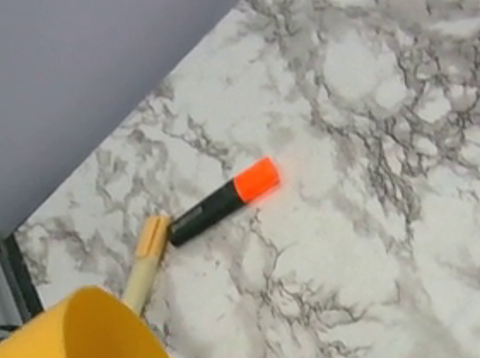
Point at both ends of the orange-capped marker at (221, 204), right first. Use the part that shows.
(276, 168) and (168, 239)
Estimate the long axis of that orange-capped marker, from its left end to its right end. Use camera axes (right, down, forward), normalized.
x=0.82, y=-0.52, z=-0.24
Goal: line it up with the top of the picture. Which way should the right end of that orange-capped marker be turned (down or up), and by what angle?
turn it 33° down
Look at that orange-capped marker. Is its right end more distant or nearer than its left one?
nearer
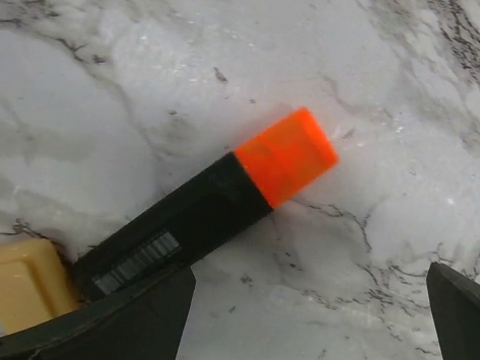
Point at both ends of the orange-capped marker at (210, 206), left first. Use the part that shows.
(80, 291) and (323, 133)
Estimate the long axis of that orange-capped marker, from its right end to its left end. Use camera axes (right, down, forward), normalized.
x=-0.83, y=0.55, z=0.00
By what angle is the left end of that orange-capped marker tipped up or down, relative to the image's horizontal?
33° down
